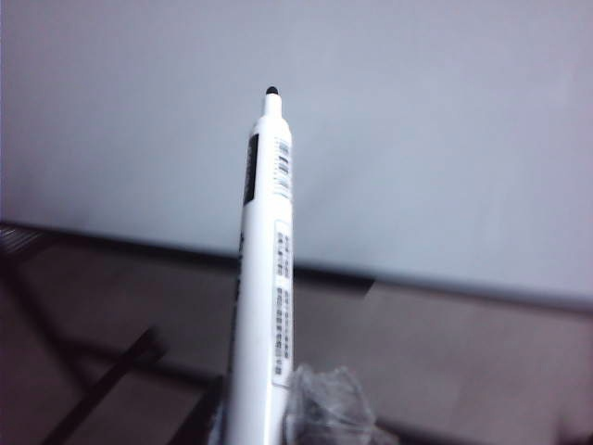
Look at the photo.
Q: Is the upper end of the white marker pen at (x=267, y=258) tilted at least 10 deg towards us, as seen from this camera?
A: no
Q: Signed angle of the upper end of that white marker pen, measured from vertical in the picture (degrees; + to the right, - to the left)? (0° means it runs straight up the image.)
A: 2
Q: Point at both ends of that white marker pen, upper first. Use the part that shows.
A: (x=272, y=87) and (x=261, y=444)
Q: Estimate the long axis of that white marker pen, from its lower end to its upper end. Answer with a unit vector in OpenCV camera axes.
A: (-0.01, -0.88, 0.48)
